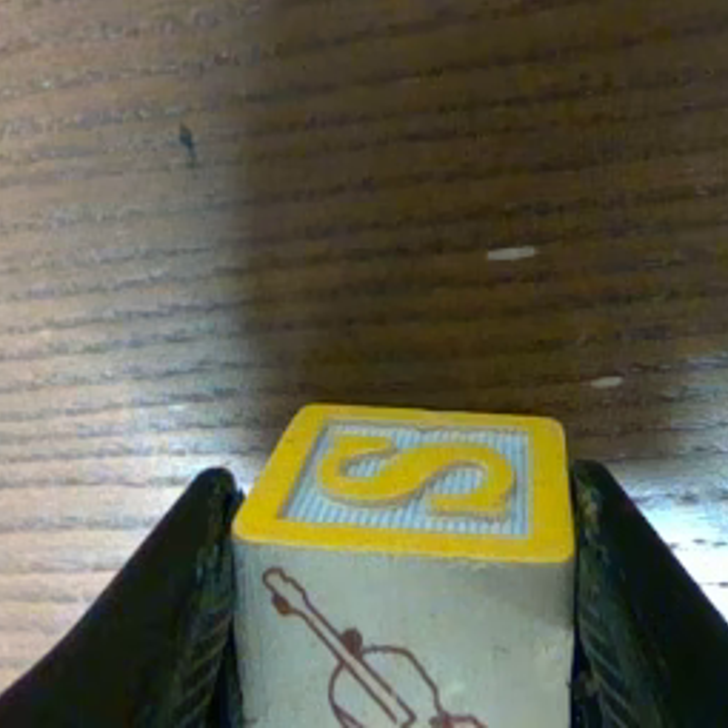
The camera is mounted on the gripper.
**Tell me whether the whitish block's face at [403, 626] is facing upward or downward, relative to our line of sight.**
Downward

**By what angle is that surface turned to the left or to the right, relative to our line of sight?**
To the left by 6 degrees

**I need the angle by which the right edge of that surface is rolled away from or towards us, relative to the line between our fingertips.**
Towards us by 5 degrees

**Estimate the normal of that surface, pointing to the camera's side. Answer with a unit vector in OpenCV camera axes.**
[-0.12, 0.32, -0.94]

